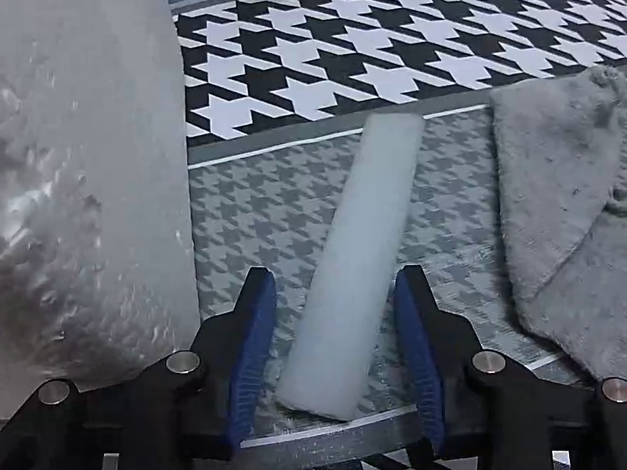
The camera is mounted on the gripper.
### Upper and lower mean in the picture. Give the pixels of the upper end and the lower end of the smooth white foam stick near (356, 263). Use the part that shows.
(397, 110) and (311, 413)

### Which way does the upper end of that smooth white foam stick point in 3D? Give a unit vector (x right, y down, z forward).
x=0.29, y=-0.84, z=0.45

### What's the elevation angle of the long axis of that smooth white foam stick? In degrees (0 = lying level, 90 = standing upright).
1°

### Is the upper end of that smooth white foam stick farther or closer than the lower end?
farther

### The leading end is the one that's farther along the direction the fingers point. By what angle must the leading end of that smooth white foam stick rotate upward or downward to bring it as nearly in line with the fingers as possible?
turn it downward by 37°

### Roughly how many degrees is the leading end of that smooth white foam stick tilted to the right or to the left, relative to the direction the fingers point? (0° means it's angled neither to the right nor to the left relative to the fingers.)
to the right by 19°

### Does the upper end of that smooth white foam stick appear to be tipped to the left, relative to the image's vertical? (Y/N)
N

